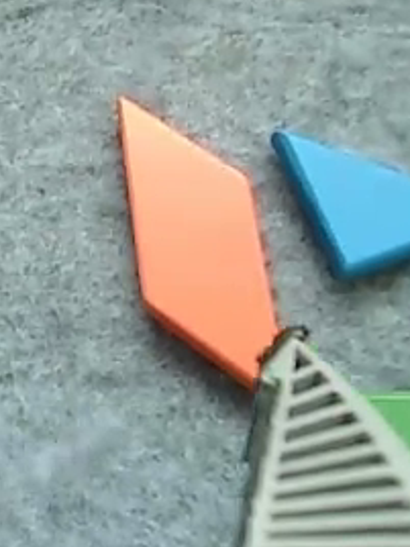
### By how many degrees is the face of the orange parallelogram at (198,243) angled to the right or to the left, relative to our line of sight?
4° to the right.

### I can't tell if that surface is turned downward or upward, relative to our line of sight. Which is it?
Upward.

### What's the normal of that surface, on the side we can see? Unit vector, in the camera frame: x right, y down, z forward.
x=0.07, y=-0.31, z=-0.95

